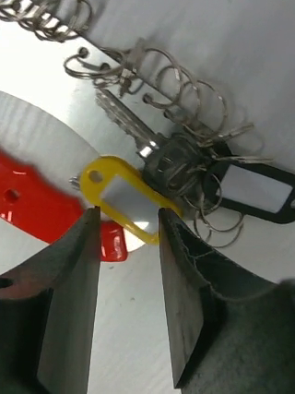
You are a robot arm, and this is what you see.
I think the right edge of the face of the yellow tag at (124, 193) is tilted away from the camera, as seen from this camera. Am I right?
no

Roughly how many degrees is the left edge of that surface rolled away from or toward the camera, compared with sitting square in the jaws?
9 degrees away

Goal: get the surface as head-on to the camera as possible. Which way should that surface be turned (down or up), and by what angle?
turn it 23 degrees up

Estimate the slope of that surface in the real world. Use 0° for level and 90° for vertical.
3 degrees

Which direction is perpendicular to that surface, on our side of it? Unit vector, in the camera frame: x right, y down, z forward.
x=-0.12, y=0.39, z=-0.91

